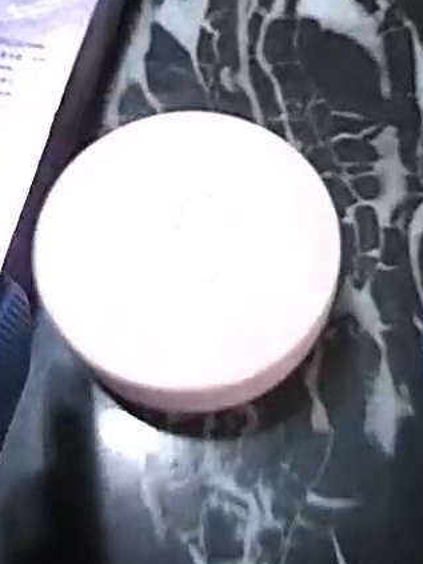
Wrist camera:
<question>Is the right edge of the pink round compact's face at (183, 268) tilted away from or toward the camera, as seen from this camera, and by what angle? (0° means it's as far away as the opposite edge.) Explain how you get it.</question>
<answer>Normal (right, down, forward): x=-0.05, y=-0.33, z=-0.94
Result: toward the camera by 5 degrees</answer>
